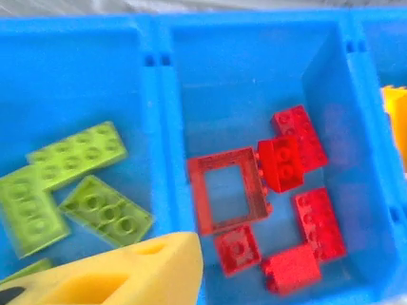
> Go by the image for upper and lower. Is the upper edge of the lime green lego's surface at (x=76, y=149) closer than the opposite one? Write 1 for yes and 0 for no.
0
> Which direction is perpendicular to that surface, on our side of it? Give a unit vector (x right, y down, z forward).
[0.02, -0.22, -0.98]
